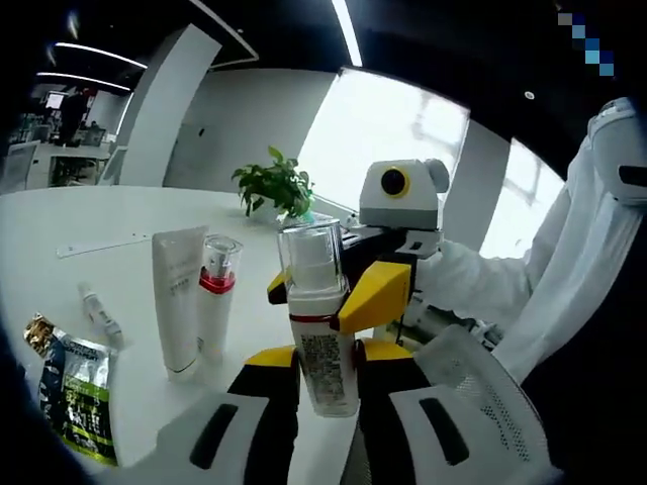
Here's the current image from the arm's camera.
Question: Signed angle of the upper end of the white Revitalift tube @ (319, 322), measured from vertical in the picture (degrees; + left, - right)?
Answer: 10

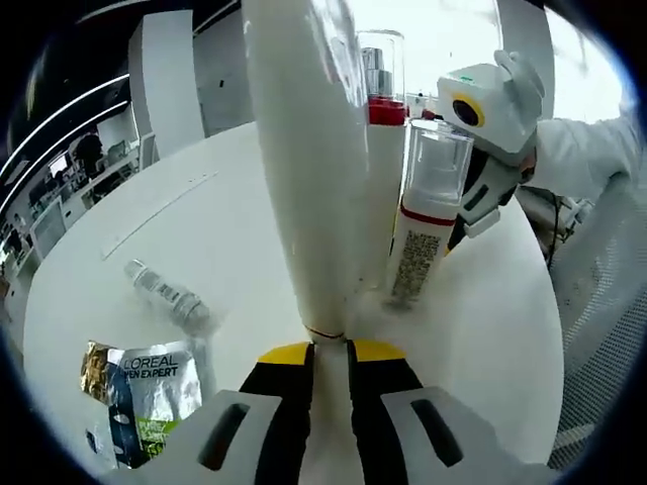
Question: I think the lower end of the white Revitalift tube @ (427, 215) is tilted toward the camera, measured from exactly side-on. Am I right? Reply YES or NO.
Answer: NO

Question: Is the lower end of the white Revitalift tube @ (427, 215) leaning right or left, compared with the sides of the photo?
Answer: Left

